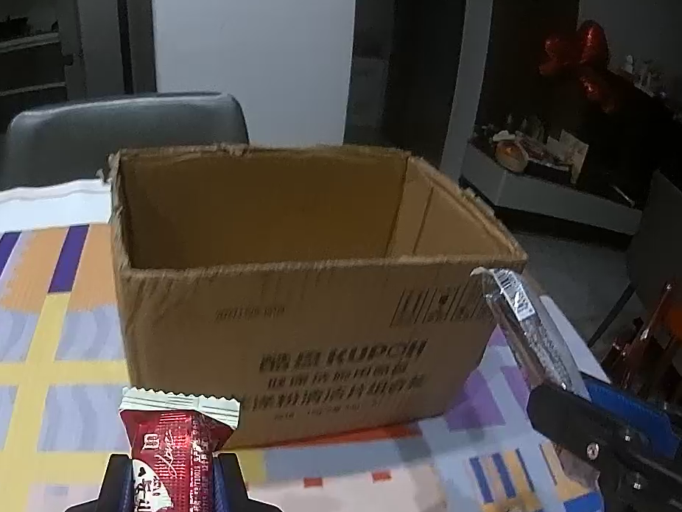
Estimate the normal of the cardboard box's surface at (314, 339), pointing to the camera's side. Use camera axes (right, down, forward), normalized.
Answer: x=0.36, y=0.57, z=-0.73
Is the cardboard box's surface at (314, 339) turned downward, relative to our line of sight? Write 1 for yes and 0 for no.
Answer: 1
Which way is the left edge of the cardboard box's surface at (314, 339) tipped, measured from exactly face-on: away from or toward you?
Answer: toward
